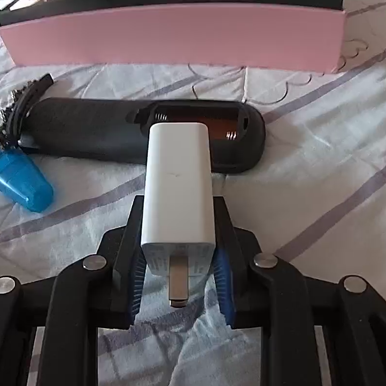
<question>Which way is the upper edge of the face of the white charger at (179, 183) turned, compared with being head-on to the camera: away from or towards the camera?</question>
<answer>Away</answer>
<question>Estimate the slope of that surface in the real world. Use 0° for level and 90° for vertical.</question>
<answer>7 degrees</answer>
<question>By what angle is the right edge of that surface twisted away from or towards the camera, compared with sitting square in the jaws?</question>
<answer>Towards by 2 degrees</answer>
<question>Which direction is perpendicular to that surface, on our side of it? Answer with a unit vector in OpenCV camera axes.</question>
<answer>(0.02, -0.54, -0.84)</answer>
